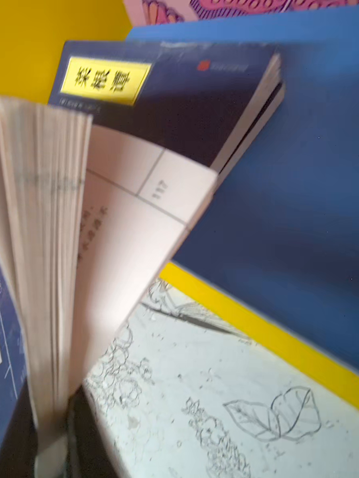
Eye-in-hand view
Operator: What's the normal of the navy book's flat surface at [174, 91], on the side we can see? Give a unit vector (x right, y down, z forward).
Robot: [-0.30, -0.12, -0.95]
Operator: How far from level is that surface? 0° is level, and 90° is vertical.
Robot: 16 degrees
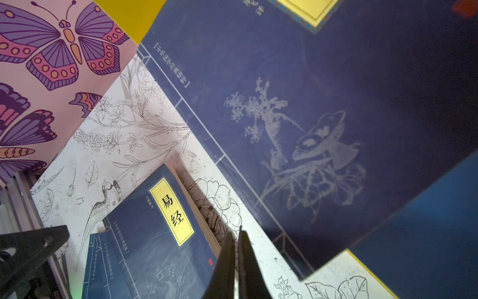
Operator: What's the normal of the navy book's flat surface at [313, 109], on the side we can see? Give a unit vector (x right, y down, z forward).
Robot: [-0.37, -0.06, -0.93]
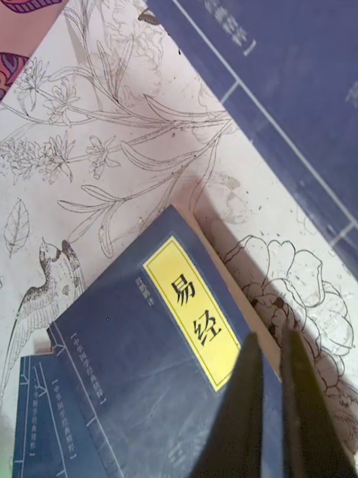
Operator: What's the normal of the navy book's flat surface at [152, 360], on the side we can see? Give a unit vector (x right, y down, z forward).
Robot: [-0.48, -0.04, -0.88]
